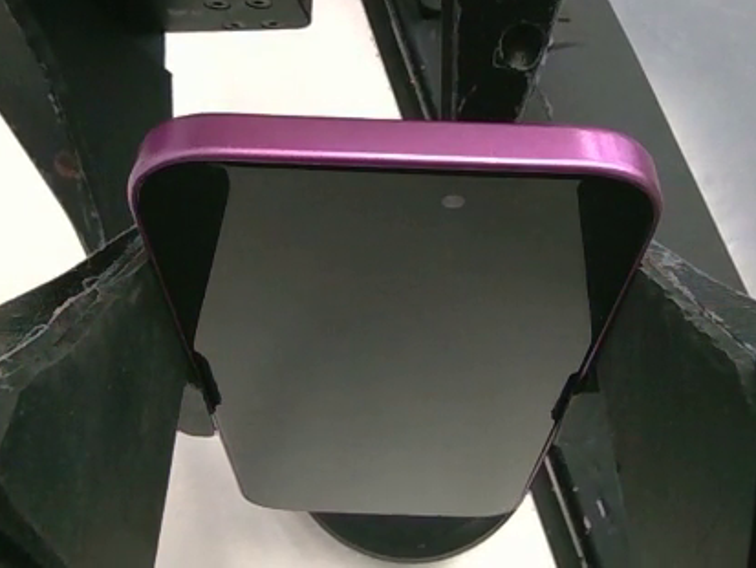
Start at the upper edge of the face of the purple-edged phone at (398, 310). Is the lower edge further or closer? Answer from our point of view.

further

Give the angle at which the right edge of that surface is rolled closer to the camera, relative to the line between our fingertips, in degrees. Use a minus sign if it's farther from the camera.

1

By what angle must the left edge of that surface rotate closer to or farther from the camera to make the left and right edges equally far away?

turn it closer to the camera by 3°

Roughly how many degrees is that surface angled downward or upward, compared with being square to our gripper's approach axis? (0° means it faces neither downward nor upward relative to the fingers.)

up by 7°

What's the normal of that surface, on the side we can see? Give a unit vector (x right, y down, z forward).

x=-0.05, y=0.81, z=-0.59

